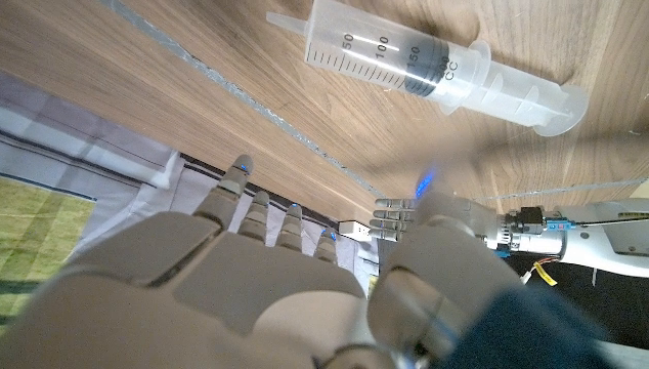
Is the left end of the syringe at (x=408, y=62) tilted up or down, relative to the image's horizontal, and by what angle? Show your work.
Ends: left (x=267, y=17); right (x=581, y=118)
Result: up by 18 degrees

